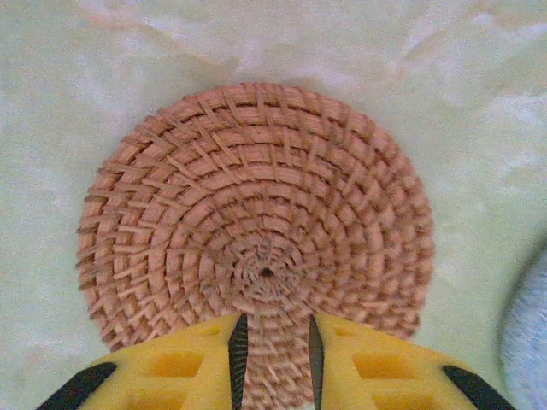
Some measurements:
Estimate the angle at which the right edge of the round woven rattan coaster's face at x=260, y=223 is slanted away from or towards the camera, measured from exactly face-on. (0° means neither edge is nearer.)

0 degrees

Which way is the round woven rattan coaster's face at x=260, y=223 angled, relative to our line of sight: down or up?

down

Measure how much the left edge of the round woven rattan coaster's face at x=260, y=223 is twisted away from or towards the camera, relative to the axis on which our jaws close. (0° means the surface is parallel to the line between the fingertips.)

towards by 3 degrees

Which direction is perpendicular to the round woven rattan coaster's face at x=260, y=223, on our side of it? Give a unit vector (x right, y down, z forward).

x=0.04, y=0.28, z=-0.96

